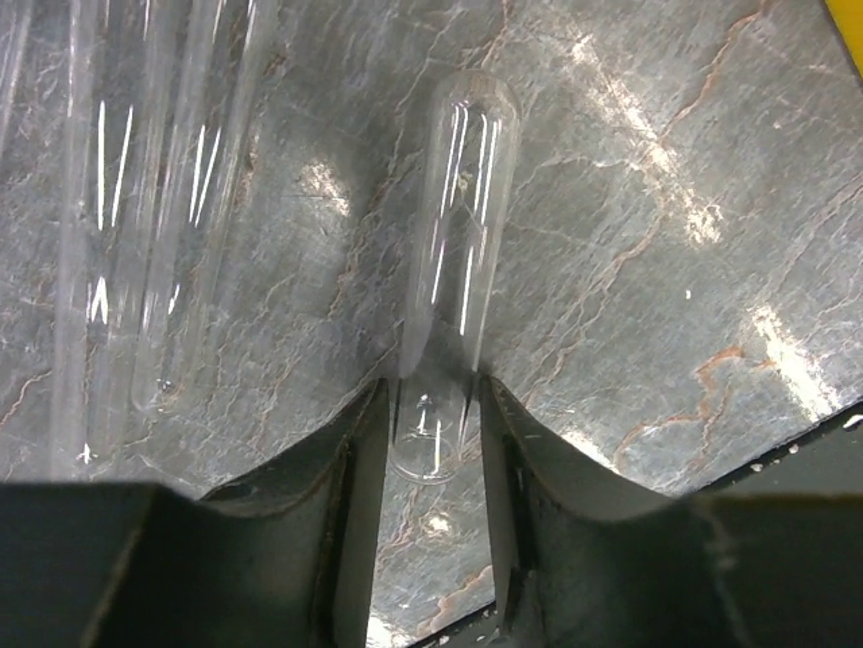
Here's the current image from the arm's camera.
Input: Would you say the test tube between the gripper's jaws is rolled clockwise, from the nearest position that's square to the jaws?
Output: yes
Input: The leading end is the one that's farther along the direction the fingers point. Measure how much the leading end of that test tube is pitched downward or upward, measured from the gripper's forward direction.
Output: 65° up
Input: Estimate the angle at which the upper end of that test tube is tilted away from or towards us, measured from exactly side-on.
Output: 24° towards
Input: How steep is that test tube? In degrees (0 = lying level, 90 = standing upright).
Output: 0°
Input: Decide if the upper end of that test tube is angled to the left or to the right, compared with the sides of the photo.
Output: right
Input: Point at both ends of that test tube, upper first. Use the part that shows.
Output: (x=486, y=72) and (x=419, y=482)
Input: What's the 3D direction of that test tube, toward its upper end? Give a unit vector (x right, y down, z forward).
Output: x=0.13, y=-0.89, z=-0.43
